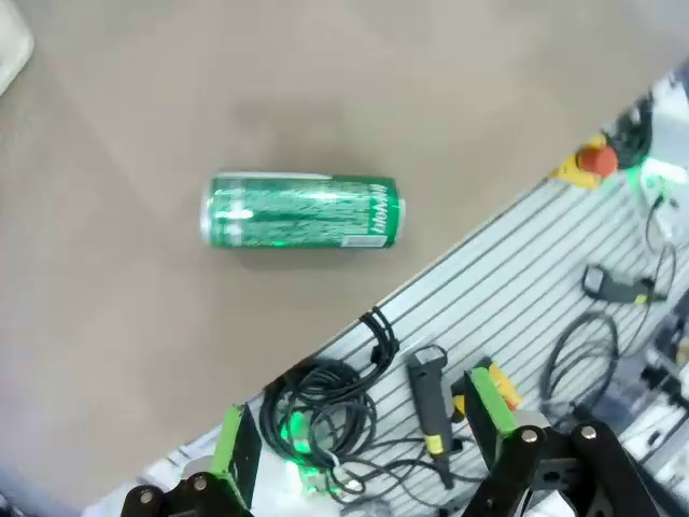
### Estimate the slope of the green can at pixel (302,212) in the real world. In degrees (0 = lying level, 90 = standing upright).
0°

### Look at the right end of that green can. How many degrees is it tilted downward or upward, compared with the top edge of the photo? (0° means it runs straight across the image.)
2° downward

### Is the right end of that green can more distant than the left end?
Yep

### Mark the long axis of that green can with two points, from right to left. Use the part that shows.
(404,216) and (200,210)

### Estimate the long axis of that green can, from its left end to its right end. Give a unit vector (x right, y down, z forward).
x=0.97, y=0.01, z=0.25

